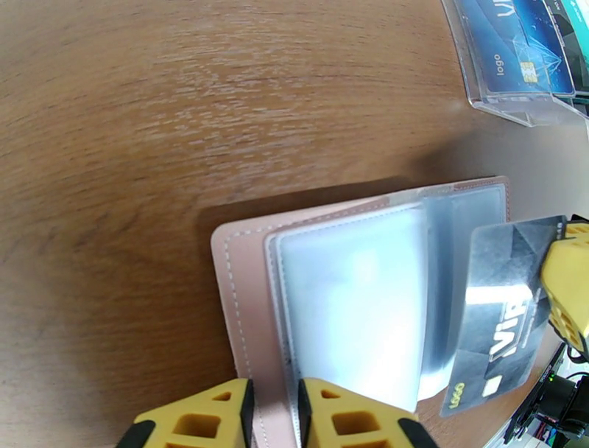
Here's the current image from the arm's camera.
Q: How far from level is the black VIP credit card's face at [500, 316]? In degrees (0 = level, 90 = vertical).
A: 26 degrees
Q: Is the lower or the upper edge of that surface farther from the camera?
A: Lower
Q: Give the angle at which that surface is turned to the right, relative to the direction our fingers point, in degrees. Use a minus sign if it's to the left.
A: -6
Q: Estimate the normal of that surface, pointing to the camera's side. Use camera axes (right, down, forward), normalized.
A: x=-0.05, y=0.18, z=-0.98
